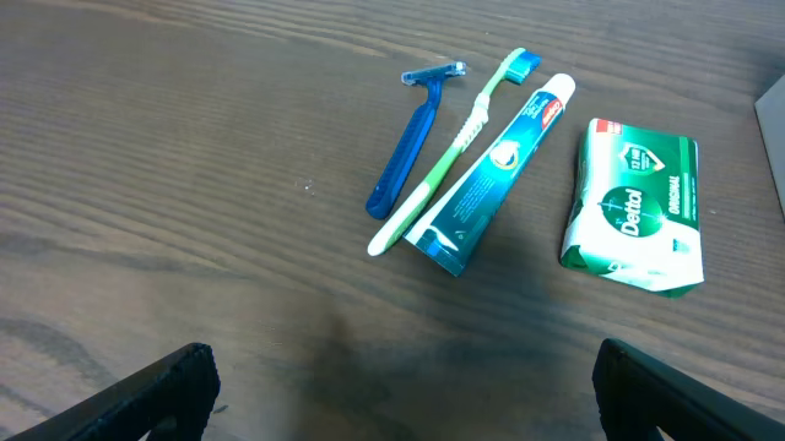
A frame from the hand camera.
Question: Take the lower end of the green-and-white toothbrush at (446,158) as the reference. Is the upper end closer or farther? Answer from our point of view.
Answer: Farther.

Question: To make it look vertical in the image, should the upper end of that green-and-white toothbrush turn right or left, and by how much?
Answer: Turn it 35 deg left.

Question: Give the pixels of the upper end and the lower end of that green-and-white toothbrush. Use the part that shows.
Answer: (524,45) and (376,259)

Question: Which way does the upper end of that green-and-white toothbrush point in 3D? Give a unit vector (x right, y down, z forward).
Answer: x=0.52, y=-0.73, z=0.45

